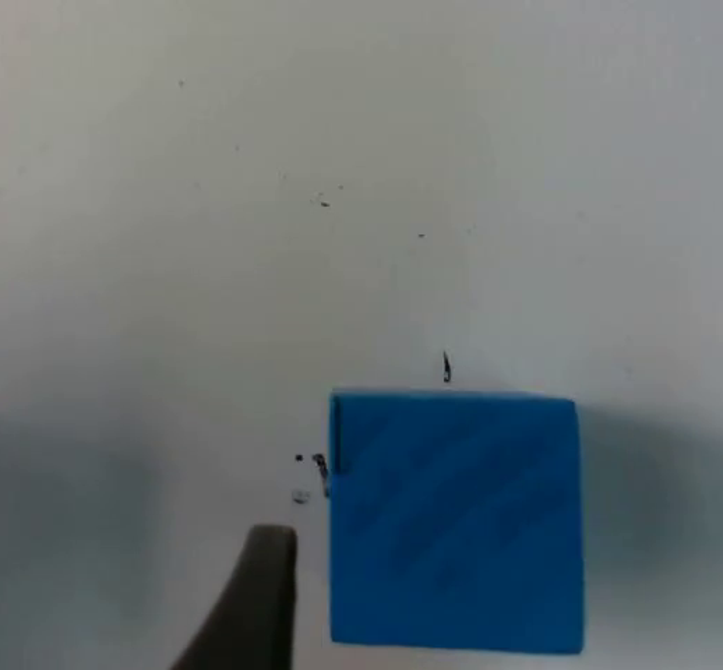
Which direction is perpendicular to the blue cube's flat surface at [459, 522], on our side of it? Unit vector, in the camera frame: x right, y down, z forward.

(0.01, -0.10, -0.99)

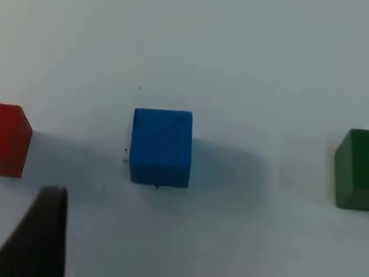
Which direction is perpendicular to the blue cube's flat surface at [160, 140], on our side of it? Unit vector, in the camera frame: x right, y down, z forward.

(0.03, -0.42, -0.91)

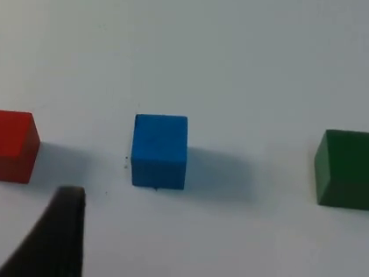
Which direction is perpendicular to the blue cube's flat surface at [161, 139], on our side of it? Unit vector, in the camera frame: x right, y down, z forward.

(0.04, -0.56, -0.83)

